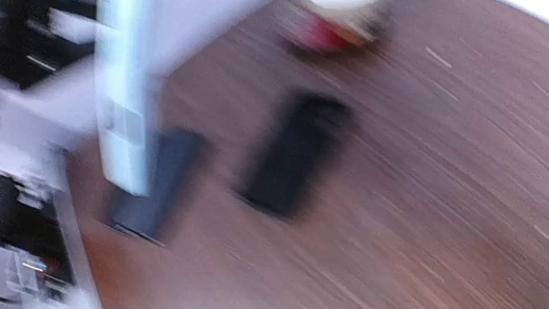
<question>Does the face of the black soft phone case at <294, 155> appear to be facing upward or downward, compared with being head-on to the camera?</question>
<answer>upward</answer>
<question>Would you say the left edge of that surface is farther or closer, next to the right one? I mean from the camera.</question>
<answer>farther</answer>
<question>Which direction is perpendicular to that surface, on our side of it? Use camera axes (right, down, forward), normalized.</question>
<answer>[-0.36, -0.55, -0.76]</answer>
